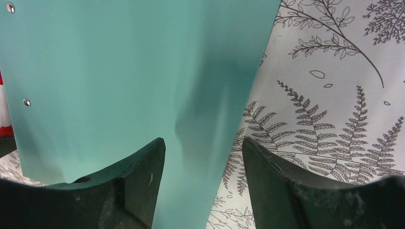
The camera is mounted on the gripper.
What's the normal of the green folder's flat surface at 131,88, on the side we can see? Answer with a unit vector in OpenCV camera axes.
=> [-0.31, 0.33, -0.89]
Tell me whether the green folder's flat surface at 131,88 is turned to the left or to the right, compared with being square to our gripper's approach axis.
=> left
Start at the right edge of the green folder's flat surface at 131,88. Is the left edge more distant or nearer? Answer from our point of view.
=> more distant
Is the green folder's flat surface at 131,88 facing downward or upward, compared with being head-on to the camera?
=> down
